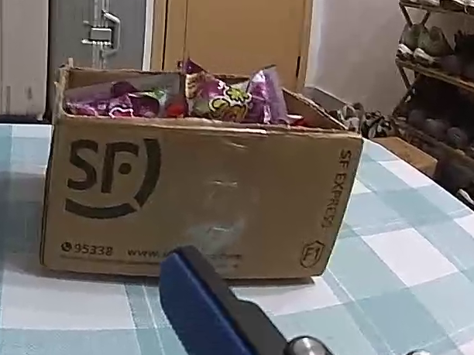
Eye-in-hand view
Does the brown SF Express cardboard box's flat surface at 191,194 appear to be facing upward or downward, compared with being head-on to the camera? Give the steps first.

Normal (right, down, forward): (0.30, 0.43, -0.85)
Result: Down

